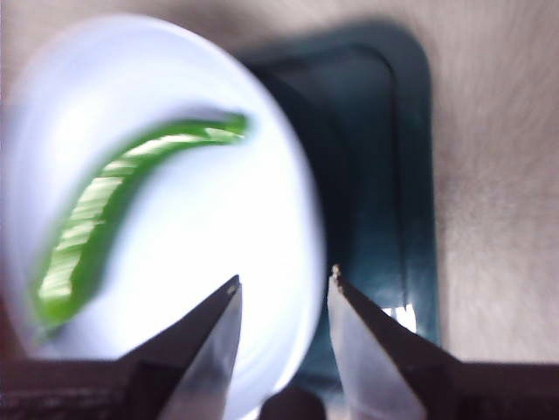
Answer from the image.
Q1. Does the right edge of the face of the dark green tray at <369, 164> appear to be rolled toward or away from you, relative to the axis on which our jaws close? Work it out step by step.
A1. Normal (right, down, forward): (-0.47, 0.12, -0.88)
Line between the fingertips: (1.00, 0.01, -0.01)
Result: toward

